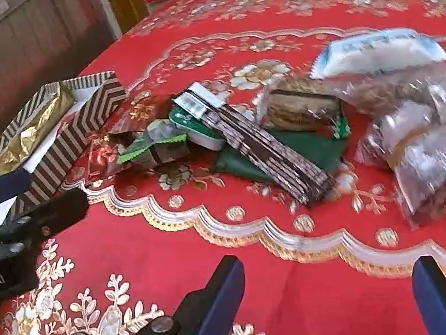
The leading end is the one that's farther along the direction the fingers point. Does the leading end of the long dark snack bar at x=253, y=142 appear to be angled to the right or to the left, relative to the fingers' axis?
To the left

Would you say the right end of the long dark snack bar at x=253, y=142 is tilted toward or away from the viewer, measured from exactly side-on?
Toward the viewer

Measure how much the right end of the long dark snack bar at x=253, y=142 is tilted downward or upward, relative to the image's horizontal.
Downward by 37°

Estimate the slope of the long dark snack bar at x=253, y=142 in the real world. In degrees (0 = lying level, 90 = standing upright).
13°

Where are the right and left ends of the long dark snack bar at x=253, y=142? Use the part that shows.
x=325, y=196 and x=182, y=88

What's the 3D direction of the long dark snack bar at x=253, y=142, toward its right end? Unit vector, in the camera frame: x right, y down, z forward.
(0.65, 0.55, -0.53)

